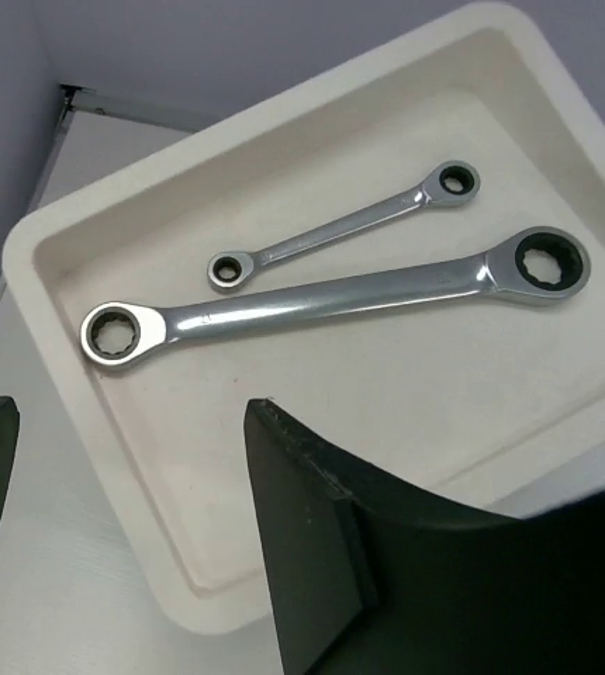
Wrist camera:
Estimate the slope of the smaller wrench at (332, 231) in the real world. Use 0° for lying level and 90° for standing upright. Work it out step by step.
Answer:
Ends: right (478, 175); left (208, 279)
Axis, left to right (right, down, forward): x=0.89, y=-0.36, z=0.27
Up: x=0.15, y=-0.29, z=-0.95
Result: 1°.
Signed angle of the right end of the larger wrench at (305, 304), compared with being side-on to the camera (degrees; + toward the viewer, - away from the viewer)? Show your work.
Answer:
Ends: right (588, 257); left (80, 341)
Axis, left to right (right, down, forward): x=0.97, y=-0.16, z=0.20
Result: -15
